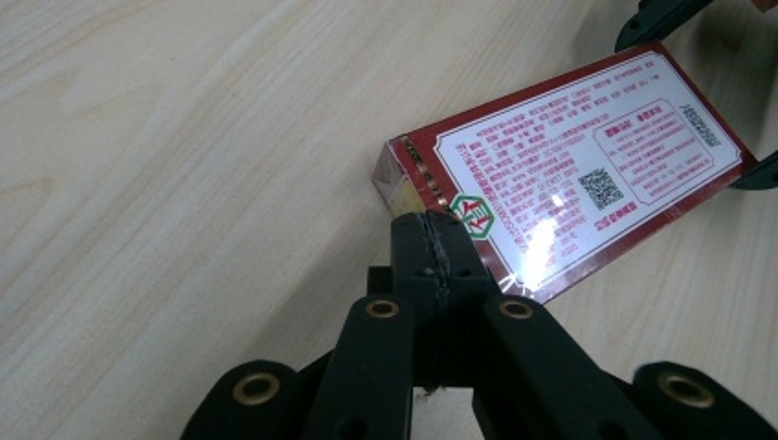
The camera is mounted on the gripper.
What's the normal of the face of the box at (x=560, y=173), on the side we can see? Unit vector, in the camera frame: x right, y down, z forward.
(0.19, -0.34, -0.92)
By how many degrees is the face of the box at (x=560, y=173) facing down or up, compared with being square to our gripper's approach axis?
38° up
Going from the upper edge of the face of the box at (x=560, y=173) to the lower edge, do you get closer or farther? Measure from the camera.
closer
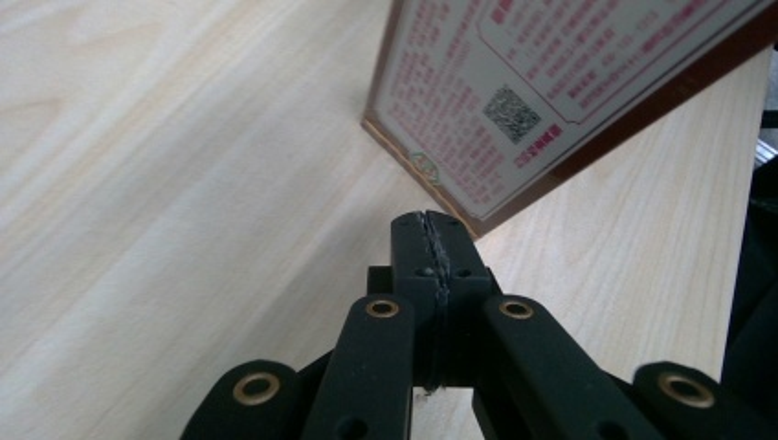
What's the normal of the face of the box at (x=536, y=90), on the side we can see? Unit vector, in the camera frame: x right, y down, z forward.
(-0.69, 0.60, -0.41)
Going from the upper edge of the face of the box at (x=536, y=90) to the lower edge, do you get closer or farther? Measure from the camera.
farther
